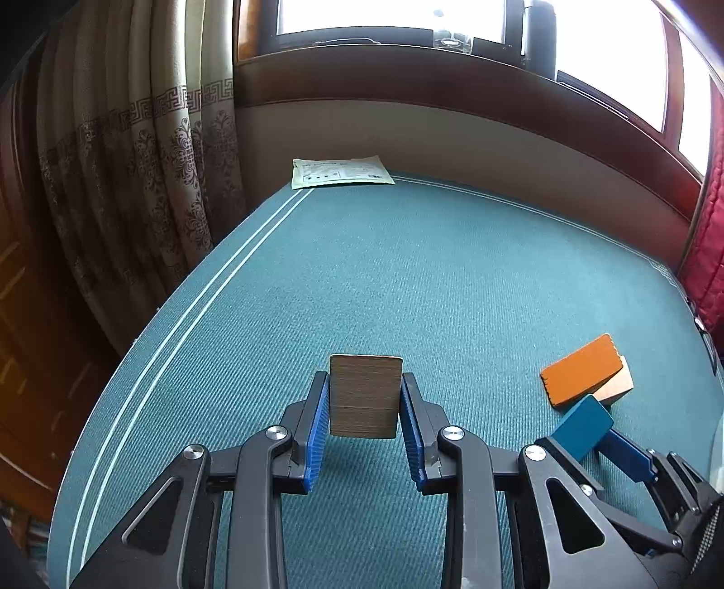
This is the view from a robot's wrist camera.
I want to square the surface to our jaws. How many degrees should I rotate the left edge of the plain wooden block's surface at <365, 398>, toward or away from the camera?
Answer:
Turn it 2° toward the camera
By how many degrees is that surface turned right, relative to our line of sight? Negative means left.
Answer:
-1
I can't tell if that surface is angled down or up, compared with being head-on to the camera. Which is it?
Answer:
Down
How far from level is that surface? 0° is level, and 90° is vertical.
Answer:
50°
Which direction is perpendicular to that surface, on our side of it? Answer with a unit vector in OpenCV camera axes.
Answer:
x=-0.03, y=0.07, z=-1.00
